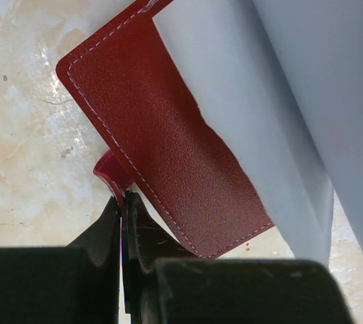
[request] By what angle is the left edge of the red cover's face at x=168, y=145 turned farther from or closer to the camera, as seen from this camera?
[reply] closer to the camera by 3 degrees
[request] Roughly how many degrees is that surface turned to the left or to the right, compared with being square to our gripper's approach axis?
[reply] to the left by 5 degrees
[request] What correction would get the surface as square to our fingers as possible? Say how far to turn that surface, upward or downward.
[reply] turn it downward by 22 degrees
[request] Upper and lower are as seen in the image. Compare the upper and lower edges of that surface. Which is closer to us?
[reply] the upper edge
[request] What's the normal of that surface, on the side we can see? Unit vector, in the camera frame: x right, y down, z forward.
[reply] (0.08, 0.46, -0.88)
